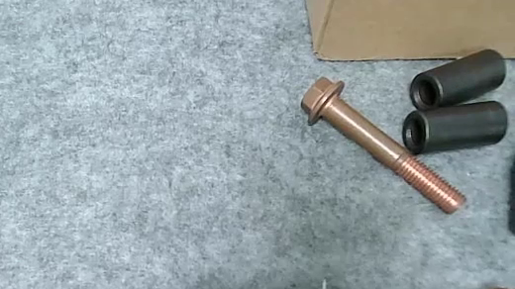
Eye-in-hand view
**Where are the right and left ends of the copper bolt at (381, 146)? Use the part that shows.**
(458, 208) and (308, 89)

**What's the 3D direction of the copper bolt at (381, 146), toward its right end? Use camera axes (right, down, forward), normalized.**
x=0.73, y=0.63, z=-0.26

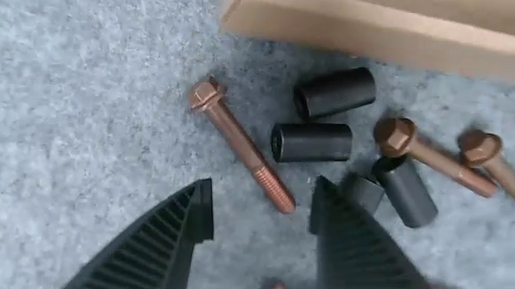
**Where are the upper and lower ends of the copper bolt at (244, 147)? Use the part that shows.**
(197, 83) and (292, 212)

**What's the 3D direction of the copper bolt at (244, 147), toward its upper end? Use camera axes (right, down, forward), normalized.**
x=-0.56, y=-0.77, z=-0.32

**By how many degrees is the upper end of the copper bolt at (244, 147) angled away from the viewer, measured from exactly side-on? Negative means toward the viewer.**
-18

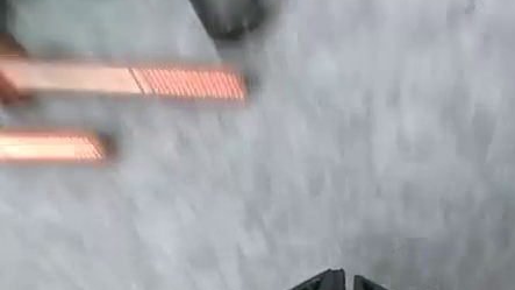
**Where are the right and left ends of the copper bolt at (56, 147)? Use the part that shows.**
(108, 149) and (0, 144)

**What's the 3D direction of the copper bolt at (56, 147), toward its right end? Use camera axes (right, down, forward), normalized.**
x=0.98, y=0.04, z=-0.18

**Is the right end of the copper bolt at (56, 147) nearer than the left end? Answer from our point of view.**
yes

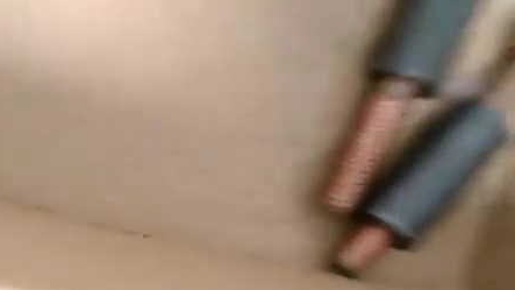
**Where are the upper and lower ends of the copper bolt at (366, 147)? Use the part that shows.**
(400, 77) and (334, 212)

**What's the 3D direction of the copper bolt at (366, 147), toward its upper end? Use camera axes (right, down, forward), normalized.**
x=0.38, y=-0.92, z=0.02

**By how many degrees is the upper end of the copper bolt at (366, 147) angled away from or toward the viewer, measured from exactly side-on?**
5° away

